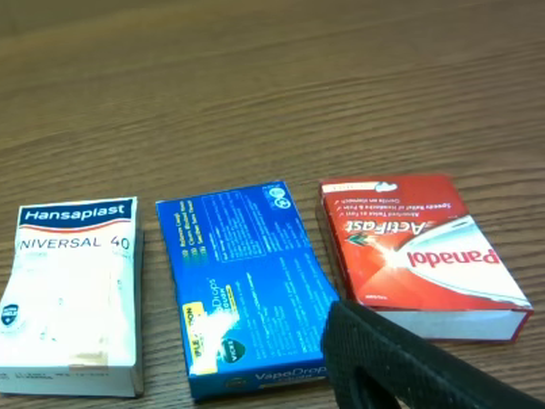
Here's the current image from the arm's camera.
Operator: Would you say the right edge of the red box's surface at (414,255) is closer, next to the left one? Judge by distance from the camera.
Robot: No
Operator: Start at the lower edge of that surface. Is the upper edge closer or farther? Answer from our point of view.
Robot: Farther
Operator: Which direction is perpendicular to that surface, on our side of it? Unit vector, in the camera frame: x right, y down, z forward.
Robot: (0.09, -0.66, -0.74)
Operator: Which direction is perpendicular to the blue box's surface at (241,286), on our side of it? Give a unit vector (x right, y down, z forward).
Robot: (0.02, -0.67, -0.75)
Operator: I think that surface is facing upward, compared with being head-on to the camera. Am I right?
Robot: Yes
